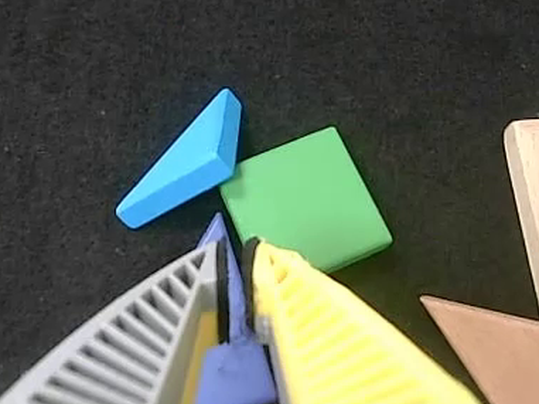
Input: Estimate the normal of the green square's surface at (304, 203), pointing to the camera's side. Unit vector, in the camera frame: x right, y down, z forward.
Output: (0.01, -0.32, -0.95)
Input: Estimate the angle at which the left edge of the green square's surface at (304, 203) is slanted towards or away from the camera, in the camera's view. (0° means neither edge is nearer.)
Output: Towards by 4 deg
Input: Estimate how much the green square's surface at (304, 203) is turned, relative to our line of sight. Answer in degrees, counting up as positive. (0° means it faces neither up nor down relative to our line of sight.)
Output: 19
